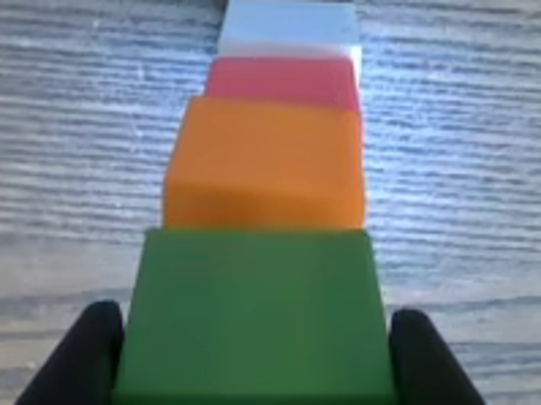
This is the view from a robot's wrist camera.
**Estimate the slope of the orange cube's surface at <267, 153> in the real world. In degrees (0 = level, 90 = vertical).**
85 deg

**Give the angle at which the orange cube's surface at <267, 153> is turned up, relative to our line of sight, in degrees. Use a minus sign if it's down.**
58

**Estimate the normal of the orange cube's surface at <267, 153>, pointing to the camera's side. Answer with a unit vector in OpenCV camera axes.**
[0.05, -0.82, -0.57]

